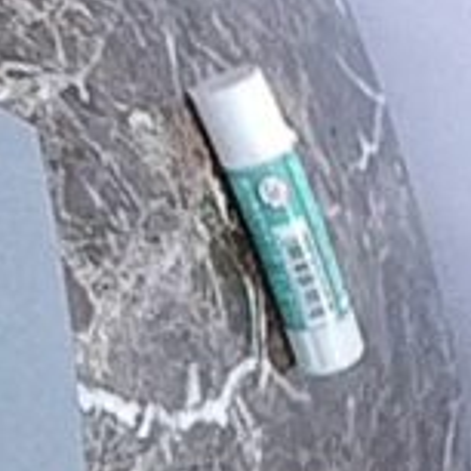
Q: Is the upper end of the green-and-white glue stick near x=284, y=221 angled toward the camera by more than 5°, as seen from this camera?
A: Yes.
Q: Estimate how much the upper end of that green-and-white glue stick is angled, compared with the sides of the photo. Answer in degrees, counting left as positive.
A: 21
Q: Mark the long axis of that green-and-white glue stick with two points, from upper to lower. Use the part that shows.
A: x=222, y=74 and x=335, y=372
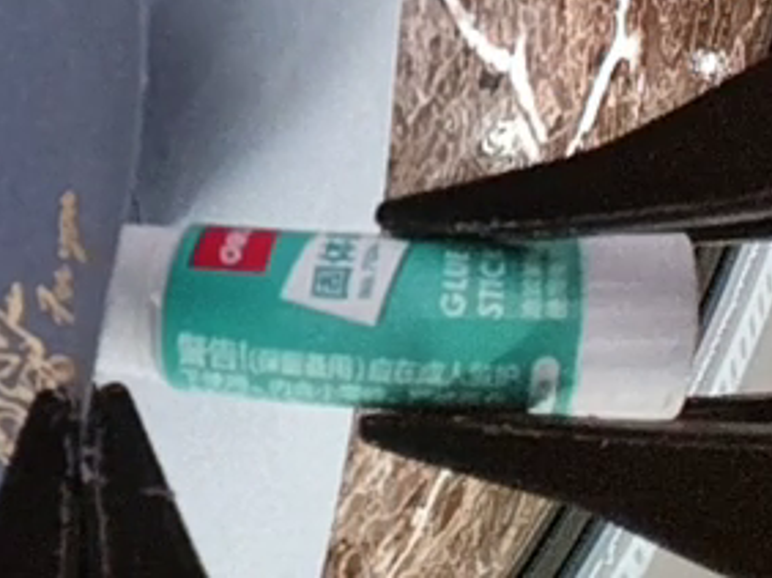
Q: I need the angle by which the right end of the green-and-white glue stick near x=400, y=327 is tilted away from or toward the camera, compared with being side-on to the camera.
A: 8° toward.
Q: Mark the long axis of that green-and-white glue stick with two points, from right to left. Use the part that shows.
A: x=697, y=327 and x=106, y=302
